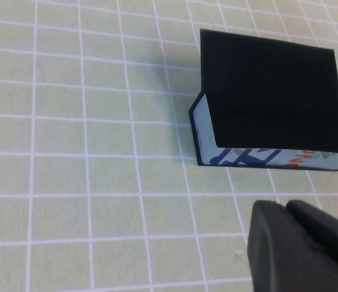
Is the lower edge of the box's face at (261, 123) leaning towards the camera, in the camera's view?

Yes.

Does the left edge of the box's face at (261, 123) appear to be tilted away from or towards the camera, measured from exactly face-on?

Towards.

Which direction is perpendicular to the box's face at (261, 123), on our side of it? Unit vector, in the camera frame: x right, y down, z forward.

x=0.25, y=-0.33, z=-0.91

